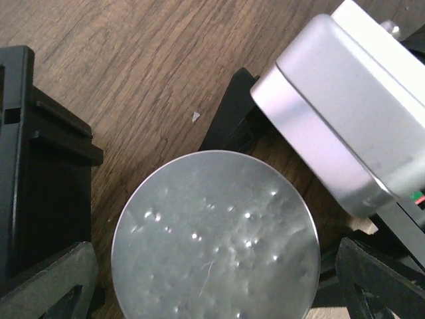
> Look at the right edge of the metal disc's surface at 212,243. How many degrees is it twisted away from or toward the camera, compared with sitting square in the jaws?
2 degrees away from the camera
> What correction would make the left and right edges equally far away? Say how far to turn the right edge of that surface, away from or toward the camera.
Turn it 1 degree toward the camera
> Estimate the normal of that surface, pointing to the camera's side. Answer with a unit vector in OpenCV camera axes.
x=0.01, y=-0.32, z=-0.95
